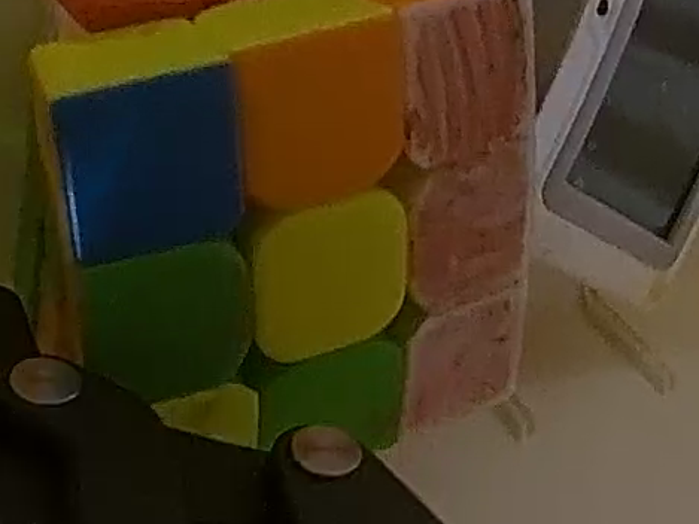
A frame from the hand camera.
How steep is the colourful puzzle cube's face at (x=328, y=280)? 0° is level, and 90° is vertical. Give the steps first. Normal (right, down, forward): (0.43, 0.44, -0.79)
Up: (0.42, 0.45, -0.78)
Result: 1 degree
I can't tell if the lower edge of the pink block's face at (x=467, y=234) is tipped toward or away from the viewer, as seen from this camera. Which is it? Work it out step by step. Normal (right, down, forward): (0.43, 0.45, -0.79)
Result: away
